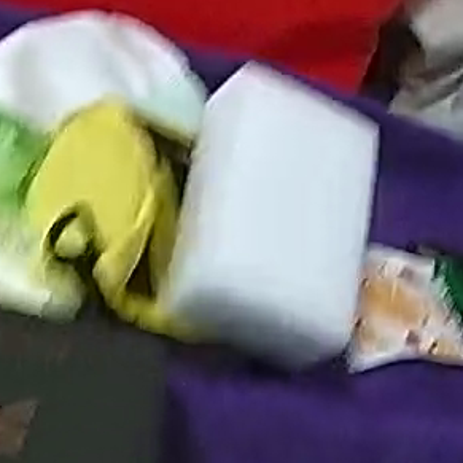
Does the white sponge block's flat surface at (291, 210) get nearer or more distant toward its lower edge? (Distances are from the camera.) Nearer.
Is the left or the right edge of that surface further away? Right.
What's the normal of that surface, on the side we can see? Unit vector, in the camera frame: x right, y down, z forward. (0.45, -0.36, -0.82)
